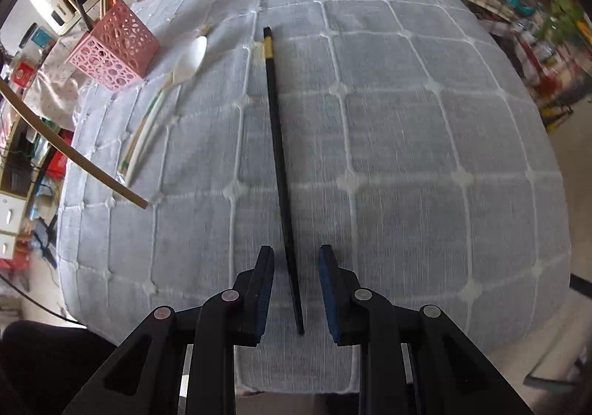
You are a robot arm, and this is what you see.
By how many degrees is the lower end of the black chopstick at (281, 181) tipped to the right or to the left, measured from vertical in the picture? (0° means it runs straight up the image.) 6 degrees to the right
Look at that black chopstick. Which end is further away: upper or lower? the upper end
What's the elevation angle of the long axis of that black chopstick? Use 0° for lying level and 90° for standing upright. 1 degree
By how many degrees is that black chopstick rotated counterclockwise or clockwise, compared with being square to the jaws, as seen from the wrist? 8 degrees counterclockwise
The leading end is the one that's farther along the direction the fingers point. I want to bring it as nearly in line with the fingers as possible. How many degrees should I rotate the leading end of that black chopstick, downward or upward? turn it 61 degrees downward
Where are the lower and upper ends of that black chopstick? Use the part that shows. (301, 335) and (267, 27)
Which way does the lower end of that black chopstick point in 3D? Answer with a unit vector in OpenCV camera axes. [0.12, 0.98, -0.18]
